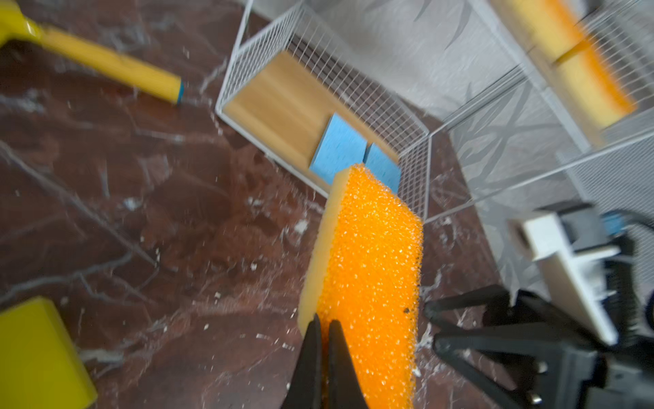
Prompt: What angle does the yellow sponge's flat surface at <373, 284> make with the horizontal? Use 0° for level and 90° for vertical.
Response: 7 degrees

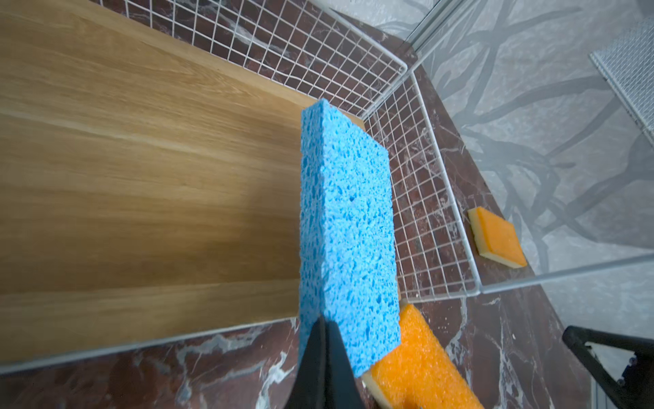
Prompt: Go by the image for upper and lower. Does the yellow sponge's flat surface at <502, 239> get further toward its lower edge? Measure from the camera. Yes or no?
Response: no

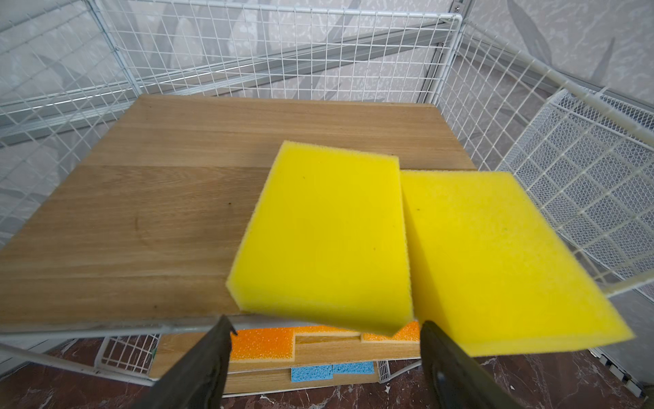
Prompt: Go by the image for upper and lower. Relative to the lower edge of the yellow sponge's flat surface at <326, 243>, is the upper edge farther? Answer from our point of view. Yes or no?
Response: yes

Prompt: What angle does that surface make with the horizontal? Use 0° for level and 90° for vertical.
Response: 1 degree

